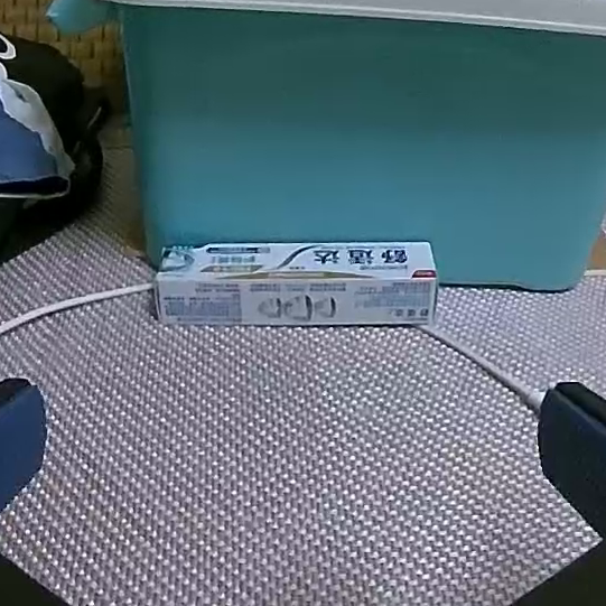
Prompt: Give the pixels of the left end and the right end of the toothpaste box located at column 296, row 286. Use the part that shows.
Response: column 156, row 288 and column 437, row 281

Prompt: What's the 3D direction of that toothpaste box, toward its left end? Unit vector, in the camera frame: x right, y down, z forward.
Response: x=-1.00, y=0.03, z=0.01

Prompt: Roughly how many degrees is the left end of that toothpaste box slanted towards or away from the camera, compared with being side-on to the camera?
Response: away by 1°

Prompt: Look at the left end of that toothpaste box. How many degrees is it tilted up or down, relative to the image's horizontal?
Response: down by 1°

